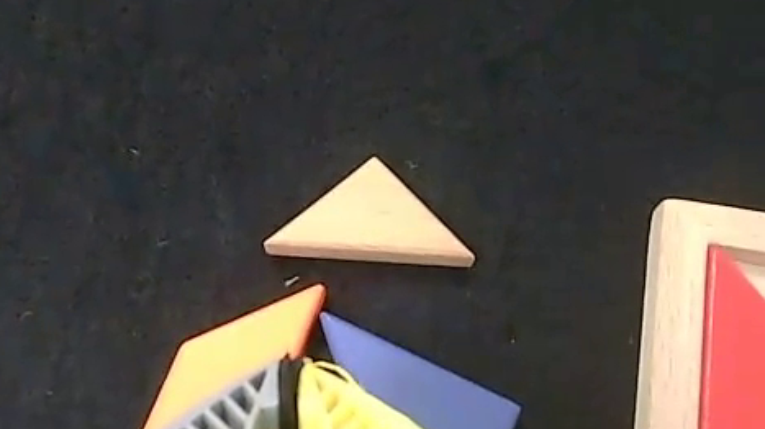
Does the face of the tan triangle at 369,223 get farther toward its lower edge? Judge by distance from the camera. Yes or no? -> no
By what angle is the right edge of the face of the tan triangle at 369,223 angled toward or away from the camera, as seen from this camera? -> 3° toward the camera
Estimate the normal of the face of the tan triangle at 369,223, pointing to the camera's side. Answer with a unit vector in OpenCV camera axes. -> [-0.04, -0.35, -0.94]
